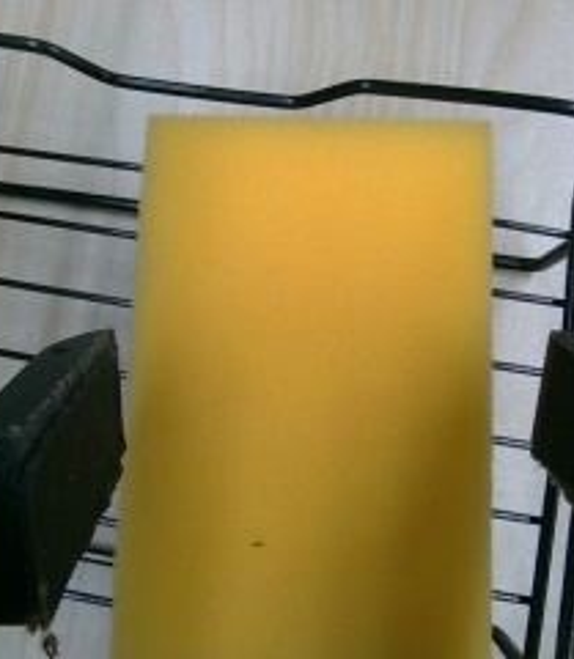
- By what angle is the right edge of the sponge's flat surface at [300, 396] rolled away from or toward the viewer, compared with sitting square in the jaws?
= 2° toward
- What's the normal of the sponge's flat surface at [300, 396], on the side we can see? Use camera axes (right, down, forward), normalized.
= x=-0.02, y=-0.14, z=-0.99
